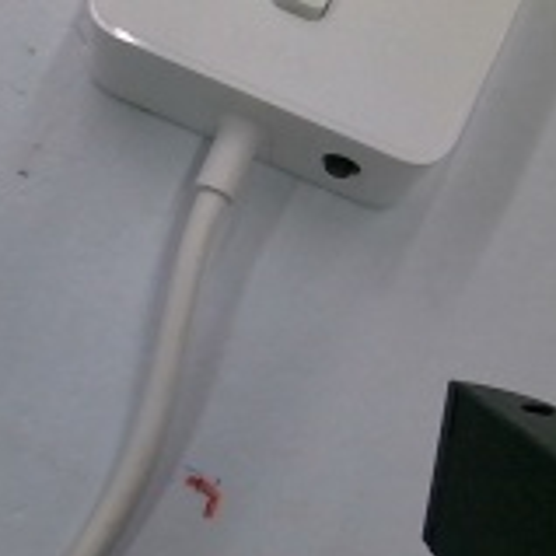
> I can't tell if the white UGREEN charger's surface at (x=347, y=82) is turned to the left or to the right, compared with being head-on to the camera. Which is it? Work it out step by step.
Normal (right, down, forward): (0.19, -0.26, -0.95)
Result: To the right
